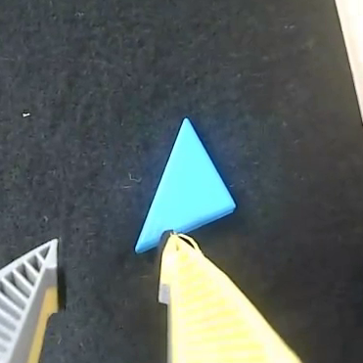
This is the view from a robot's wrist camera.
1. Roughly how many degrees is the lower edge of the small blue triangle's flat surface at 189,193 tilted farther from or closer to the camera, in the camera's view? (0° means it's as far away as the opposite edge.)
12 degrees closer
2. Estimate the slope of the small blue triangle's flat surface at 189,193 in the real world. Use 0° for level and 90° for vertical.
1 degree
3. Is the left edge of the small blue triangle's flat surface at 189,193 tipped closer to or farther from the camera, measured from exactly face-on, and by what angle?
2 degrees farther
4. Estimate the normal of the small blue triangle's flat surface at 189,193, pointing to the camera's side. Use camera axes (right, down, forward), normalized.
x=-0.05, y=-0.23, z=-0.97
